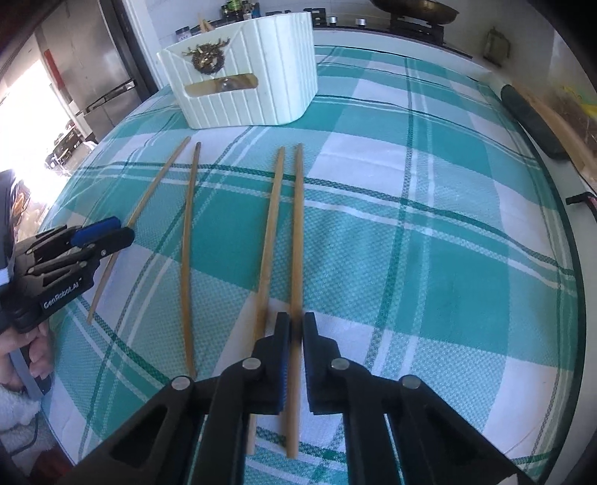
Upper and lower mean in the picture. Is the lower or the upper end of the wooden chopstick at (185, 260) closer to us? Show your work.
Ends: upper (198, 142); lower (192, 378)
Axis, lower to upper (right, down, forward): (-0.21, -0.84, 0.50)
Result: lower

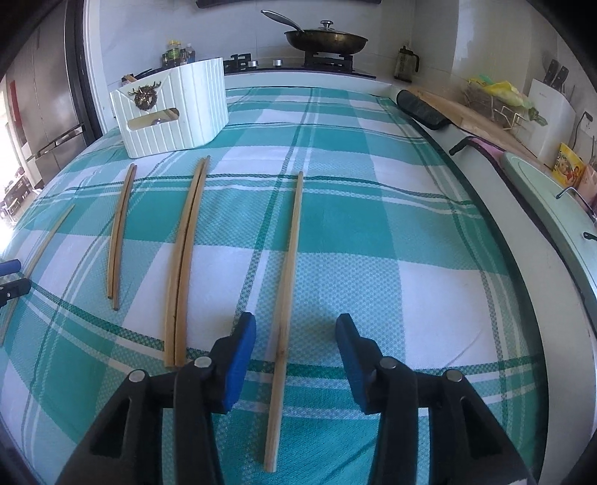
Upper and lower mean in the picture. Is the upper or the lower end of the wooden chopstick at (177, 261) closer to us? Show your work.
Ends: upper (202, 157); lower (168, 367)
Axis, lower to upper (right, down, forward): (-0.19, -0.73, 0.65)
Result: lower

